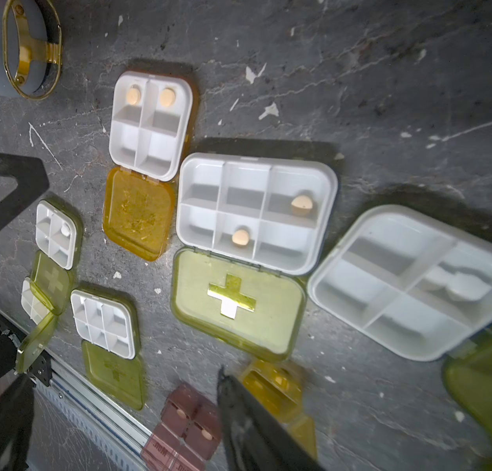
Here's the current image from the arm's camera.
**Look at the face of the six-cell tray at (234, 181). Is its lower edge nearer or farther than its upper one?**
Farther.

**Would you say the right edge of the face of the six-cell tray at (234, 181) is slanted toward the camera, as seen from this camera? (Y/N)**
Y

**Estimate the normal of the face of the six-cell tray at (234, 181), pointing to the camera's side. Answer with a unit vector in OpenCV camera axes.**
x=-0.13, y=0.34, z=-0.93

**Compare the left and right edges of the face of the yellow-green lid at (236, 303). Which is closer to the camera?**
Right.

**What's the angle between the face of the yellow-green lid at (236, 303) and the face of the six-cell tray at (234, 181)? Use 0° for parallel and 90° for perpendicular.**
5°.

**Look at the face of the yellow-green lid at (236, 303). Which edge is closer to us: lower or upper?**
Upper.

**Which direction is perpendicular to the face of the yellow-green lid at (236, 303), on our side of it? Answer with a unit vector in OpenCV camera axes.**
x=-0.21, y=0.34, z=-0.92

